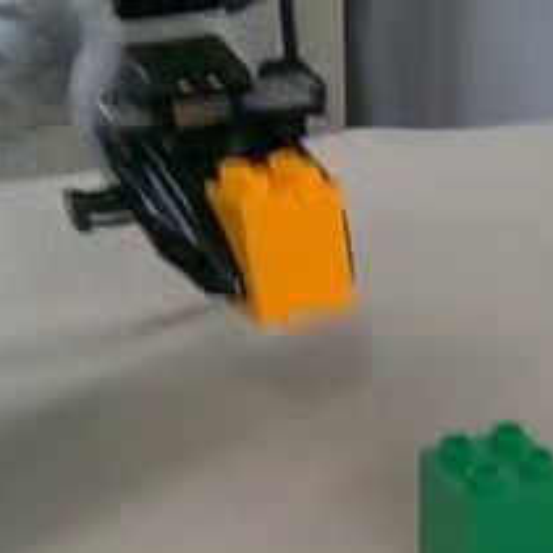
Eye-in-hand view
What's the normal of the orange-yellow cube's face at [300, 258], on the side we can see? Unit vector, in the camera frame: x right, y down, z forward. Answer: [0.34, 0.34, -0.88]
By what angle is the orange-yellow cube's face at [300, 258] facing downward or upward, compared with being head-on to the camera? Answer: Down by 20°
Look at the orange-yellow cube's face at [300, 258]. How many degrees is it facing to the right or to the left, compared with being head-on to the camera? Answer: Right by 22°
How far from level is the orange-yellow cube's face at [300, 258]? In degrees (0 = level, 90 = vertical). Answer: 86°
